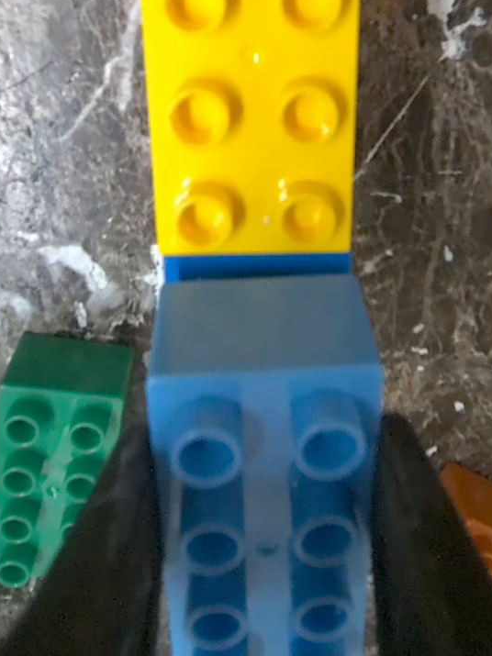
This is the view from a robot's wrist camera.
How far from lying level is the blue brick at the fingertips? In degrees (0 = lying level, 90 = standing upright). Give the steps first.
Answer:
Ends: left (164, 270); right (352, 262)
Axis, right to left (right, down, forward): [-1.00, 0.03, 0.03]
Up: [0.03, 0.62, -0.79]
Result: 2°
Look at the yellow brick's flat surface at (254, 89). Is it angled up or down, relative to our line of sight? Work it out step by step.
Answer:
Normal (right, down, forward): [0.02, 0.58, -0.82]
Result: Down
